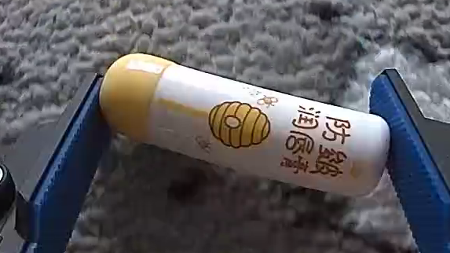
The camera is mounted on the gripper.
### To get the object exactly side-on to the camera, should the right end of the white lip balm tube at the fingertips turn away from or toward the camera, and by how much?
turn it 7° away from the camera

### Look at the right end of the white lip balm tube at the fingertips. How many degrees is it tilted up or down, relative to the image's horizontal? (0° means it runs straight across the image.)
16° down

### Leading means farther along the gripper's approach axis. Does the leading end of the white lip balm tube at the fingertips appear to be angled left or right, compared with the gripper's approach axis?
left

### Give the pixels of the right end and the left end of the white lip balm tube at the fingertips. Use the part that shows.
386,162 and 102,81

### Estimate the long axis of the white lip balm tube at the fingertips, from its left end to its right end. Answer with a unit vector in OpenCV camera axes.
x=0.95, y=0.28, z=-0.15

